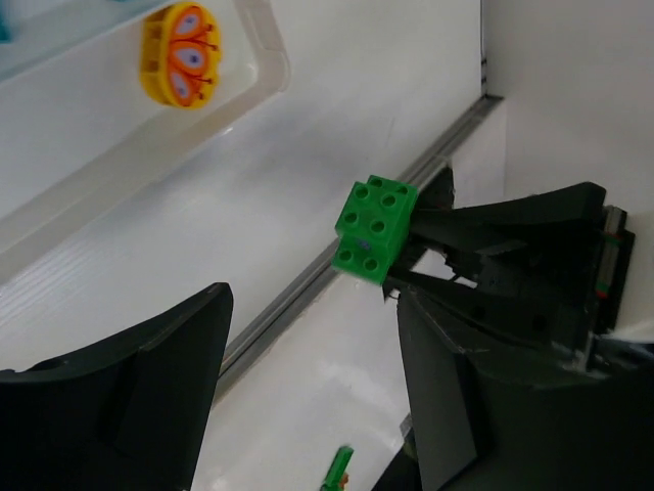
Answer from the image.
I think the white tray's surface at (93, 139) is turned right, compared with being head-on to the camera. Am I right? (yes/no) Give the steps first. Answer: Normal (right, down, forward): (0.72, 0.33, -0.62)
Result: yes
